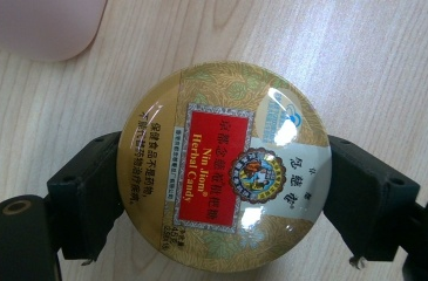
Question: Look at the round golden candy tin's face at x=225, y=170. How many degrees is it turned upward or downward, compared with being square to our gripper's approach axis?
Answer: 11° upward

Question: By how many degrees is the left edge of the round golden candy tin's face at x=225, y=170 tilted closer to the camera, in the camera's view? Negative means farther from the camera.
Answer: 5

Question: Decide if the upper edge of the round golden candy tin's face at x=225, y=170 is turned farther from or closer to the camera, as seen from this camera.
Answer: Closer to the camera

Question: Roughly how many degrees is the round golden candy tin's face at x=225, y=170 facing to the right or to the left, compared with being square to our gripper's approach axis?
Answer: 2° to the left

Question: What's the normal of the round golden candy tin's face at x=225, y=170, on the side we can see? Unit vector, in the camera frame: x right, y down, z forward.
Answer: (0.04, 0.11, -0.99)

